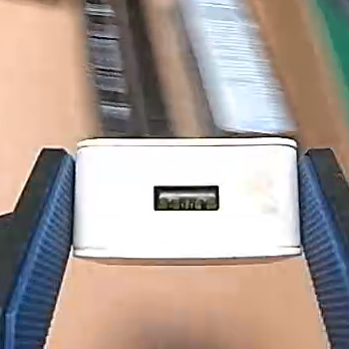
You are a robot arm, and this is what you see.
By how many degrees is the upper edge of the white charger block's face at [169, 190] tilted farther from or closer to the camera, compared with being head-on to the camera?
8° farther.
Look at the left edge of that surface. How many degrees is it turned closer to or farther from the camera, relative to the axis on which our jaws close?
5° farther.
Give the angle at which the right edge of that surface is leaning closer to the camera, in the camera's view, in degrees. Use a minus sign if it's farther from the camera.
6
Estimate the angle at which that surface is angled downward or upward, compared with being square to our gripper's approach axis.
40° up.
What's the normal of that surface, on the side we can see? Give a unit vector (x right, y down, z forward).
x=-0.09, y=-0.16, z=-0.98
